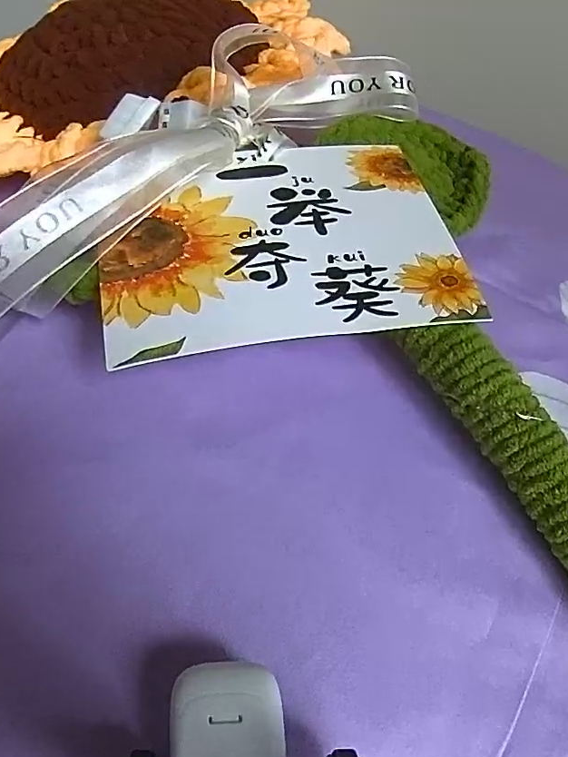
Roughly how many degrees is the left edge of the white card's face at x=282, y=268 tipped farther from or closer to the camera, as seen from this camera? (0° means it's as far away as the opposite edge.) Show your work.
Normal (right, down, forward): [0.03, -0.51, -0.86]
Result: 2° closer

